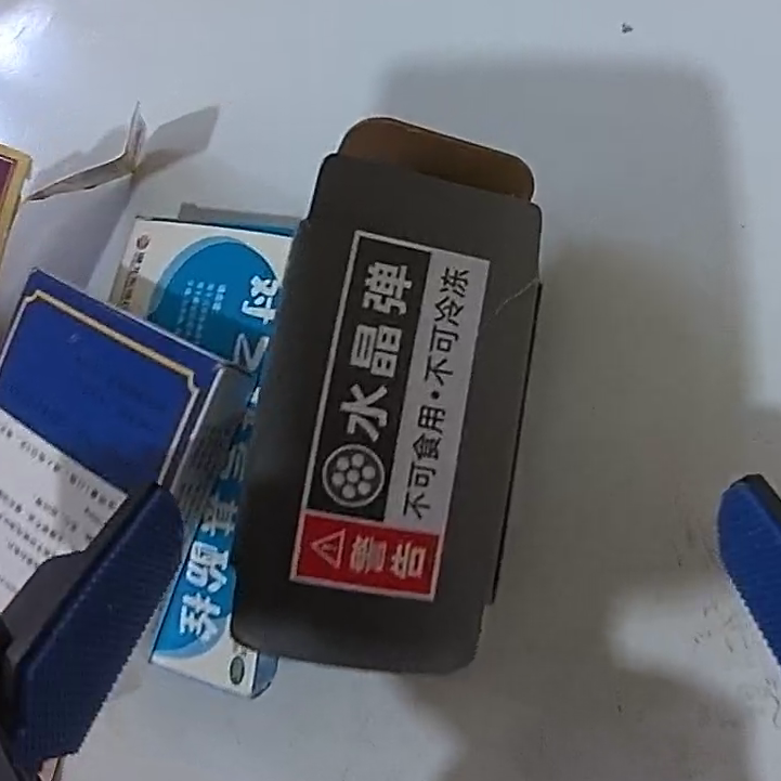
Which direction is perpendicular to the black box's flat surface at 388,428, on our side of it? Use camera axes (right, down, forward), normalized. (0.11, -0.07, -0.99)
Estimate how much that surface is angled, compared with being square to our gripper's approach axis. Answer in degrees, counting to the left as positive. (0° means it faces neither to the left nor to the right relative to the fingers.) -13
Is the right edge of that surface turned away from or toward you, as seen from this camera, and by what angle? Away from me by 6 degrees.
